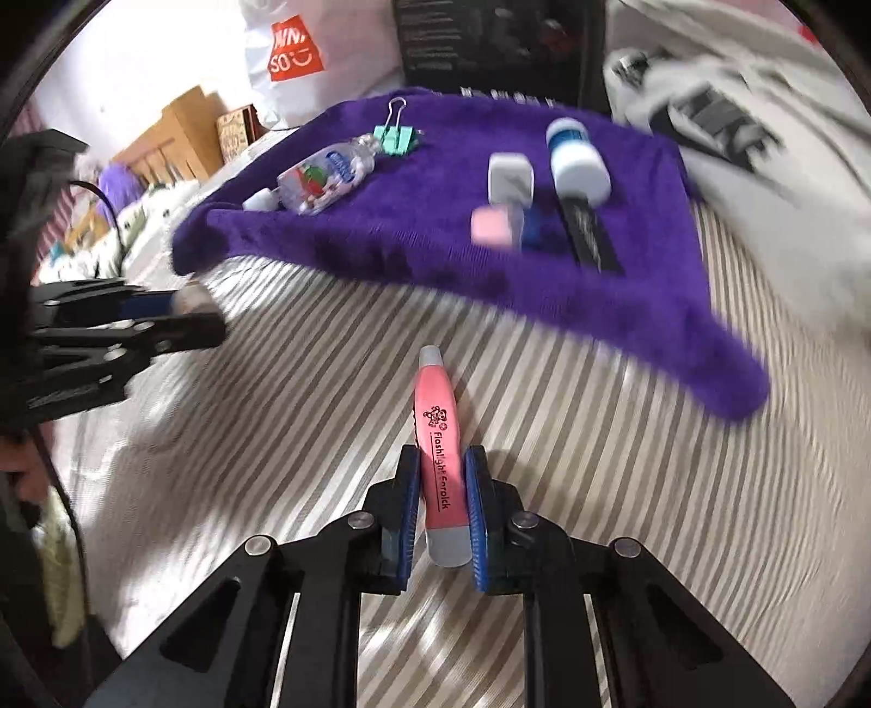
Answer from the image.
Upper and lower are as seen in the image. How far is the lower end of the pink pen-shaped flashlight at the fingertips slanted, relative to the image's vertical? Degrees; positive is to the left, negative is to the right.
-6

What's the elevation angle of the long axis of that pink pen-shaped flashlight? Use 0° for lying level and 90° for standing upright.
2 degrees

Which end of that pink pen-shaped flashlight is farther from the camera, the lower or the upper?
upper

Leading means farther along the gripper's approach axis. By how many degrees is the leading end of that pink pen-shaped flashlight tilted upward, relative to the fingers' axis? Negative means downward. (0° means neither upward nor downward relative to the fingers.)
45

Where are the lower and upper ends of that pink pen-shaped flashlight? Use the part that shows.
(452,567) and (429,345)

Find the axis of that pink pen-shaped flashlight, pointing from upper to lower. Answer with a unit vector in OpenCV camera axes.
x=0.09, y=0.84, z=-0.54

